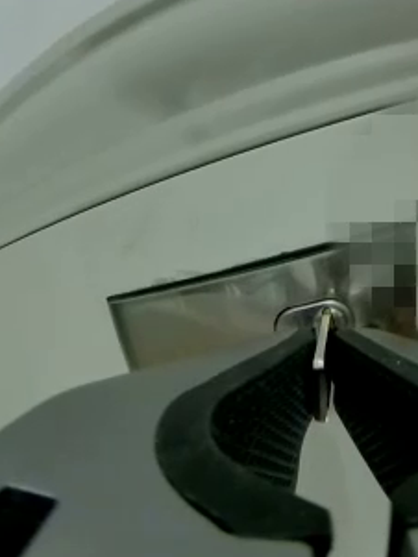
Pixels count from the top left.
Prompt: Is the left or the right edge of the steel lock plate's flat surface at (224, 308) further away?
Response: the left edge

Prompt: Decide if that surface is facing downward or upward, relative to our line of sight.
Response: downward

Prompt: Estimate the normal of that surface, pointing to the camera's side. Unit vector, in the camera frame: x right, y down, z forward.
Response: x=-0.48, y=0.25, z=-0.84

